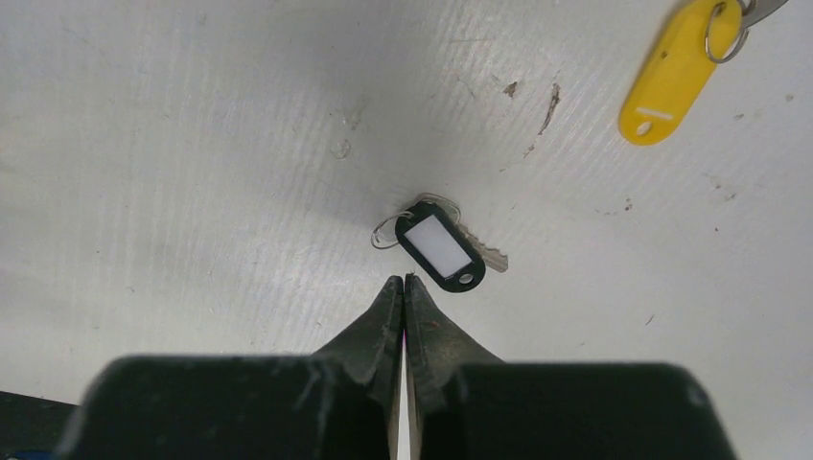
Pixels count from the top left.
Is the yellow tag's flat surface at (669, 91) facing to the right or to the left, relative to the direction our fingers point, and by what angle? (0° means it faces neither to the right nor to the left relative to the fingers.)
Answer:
to the left by 1 degree
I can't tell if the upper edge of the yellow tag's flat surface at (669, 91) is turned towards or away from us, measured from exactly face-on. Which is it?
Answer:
towards us
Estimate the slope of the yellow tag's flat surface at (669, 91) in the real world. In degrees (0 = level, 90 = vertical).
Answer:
7 degrees
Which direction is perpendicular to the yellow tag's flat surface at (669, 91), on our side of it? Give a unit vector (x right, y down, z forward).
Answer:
(-0.02, 0.62, -0.79)
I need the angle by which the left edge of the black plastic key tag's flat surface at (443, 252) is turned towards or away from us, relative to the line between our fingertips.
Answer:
towards us by 6 degrees
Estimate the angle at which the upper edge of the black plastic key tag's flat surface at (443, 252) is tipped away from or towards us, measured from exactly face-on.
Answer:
towards us by 36 degrees
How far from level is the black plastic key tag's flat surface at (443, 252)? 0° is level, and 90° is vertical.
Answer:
2 degrees
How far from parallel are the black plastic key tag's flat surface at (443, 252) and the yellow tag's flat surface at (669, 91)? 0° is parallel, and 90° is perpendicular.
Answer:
9 degrees
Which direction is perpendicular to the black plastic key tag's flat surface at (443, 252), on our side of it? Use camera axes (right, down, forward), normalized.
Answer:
(0.09, 0.53, -0.84)
